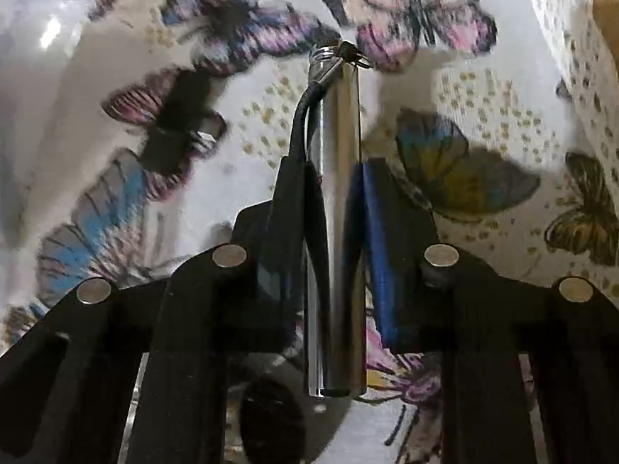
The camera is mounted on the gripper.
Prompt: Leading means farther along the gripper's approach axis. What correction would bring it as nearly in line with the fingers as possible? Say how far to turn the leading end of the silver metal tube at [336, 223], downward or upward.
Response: turn it down by 44 deg

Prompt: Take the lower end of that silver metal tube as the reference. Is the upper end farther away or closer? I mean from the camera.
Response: farther away

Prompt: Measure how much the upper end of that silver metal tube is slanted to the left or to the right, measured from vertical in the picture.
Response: right by 1 deg

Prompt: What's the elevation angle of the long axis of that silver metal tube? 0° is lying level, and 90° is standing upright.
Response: 2 deg

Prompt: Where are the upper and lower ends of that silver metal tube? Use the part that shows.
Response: [337, 47] and [334, 397]

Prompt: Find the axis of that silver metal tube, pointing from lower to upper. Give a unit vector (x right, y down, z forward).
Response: (0.03, -0.99, 0.16)

